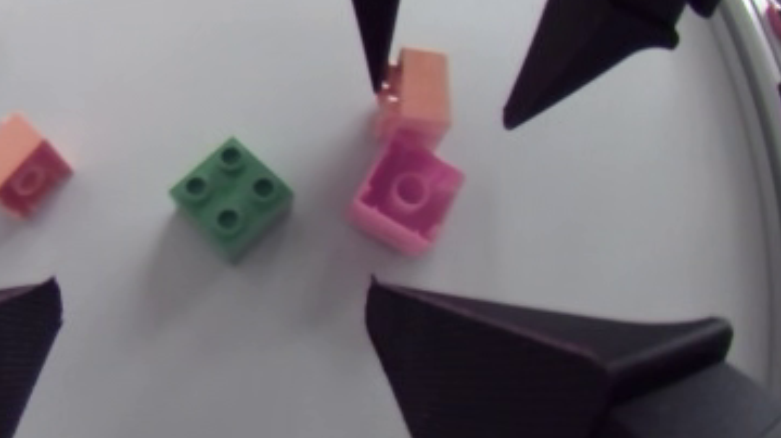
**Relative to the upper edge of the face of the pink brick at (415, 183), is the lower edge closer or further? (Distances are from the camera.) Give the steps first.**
Normal (right, down, forward): [0.15, -0.18, -0.97]
Result: closer

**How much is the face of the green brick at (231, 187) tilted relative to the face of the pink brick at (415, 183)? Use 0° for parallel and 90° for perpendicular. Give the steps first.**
Normal (right, down, forward): [0.25, -0.32, -0.92]
Other normal: [0.15, -0.18, -0.97]
Result: 10°

